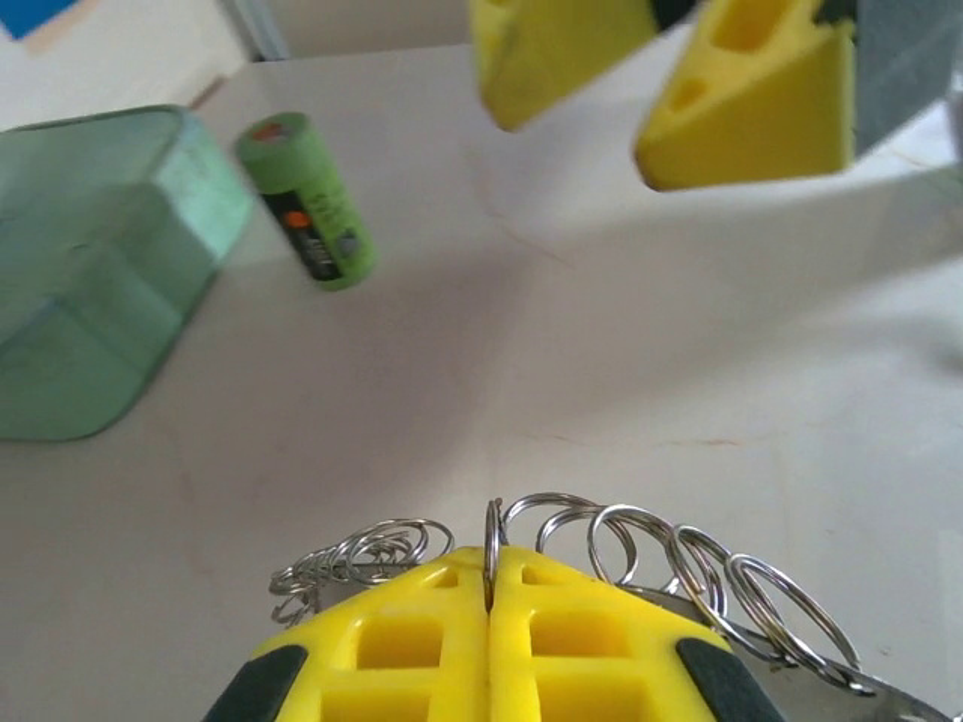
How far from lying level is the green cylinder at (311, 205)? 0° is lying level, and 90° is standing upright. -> 87 degrees
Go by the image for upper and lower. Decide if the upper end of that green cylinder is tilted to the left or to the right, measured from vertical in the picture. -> left
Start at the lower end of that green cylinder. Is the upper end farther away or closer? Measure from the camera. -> closer
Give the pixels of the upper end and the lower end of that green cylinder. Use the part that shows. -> (261, 120) and (357, 282)
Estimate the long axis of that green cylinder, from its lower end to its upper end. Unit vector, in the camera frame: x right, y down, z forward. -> (-0.27, -0.62, -0.74)
